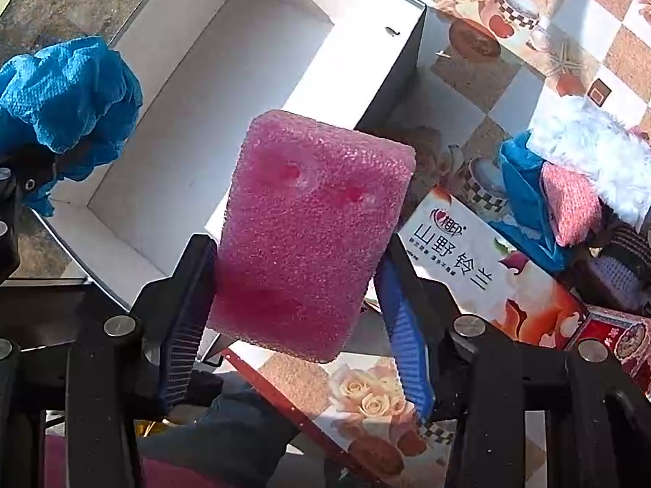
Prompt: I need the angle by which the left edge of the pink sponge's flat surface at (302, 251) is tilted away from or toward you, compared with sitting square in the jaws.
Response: Away by 8 degrees.

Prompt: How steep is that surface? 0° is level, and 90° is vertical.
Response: 21 degrees.

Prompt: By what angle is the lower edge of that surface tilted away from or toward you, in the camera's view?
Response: Away by 21 degrees.

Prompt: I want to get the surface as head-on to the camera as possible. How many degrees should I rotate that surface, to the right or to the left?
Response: Turn it right by 8 degrees.

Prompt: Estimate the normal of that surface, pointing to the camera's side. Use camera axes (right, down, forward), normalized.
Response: x=-0.07, y=0.34, z=-0.94

